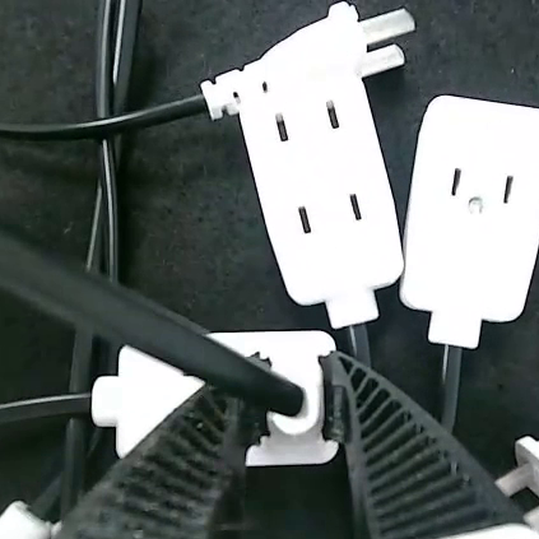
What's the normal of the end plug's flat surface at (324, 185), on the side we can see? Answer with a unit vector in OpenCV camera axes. (-0.14, -0.06, -0.99)
